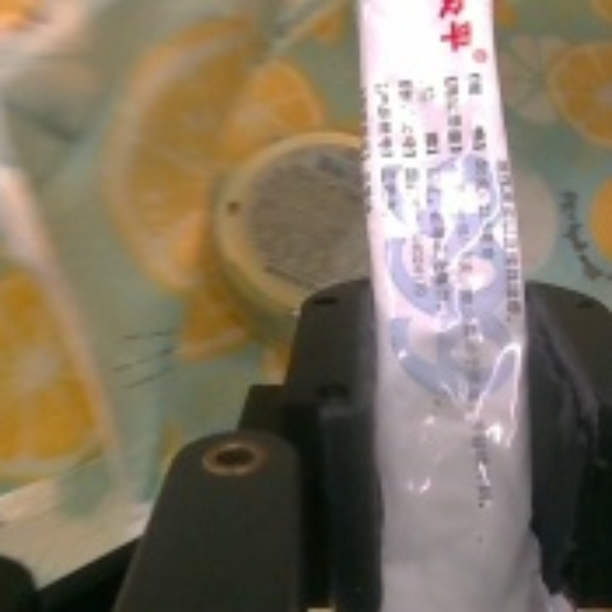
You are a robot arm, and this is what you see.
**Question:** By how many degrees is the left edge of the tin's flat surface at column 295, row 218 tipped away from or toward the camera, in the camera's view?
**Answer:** toward by 4°

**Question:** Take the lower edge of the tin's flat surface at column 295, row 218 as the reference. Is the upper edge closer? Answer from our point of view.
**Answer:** no

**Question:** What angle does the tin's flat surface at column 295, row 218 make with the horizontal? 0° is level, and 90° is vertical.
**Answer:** 1°

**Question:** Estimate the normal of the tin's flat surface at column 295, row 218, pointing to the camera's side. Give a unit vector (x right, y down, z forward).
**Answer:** x=0.06, y=-0.46, z=-0.88

